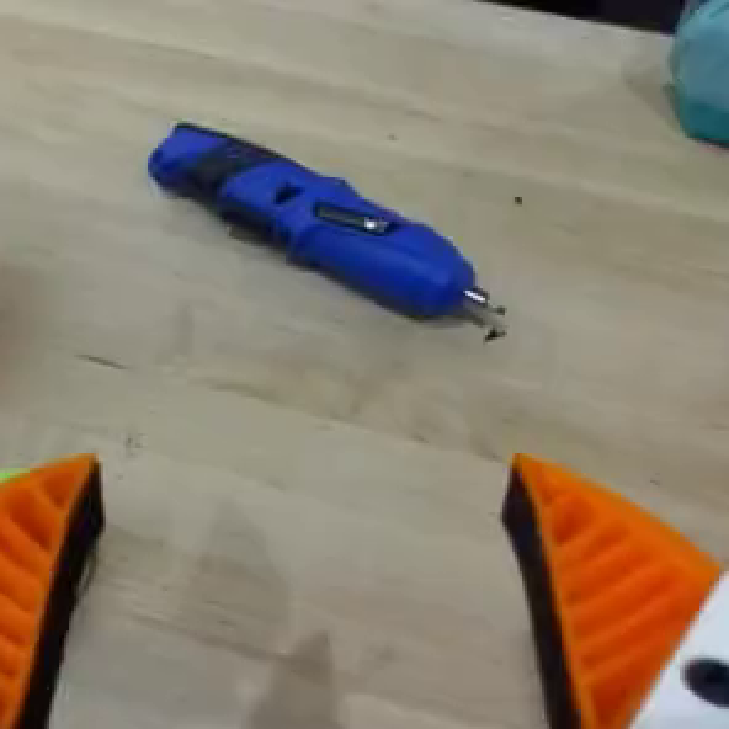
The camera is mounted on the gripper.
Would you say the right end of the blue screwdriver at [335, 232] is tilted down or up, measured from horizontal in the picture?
down
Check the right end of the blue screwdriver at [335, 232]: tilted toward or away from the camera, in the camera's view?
toward
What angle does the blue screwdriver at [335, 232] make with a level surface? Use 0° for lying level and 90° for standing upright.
0°
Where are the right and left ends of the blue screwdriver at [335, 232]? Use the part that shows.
[509, 323] and [158, 140]
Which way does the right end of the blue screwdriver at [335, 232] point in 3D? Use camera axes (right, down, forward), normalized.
x=0.87, y=0.48, z=-0.12
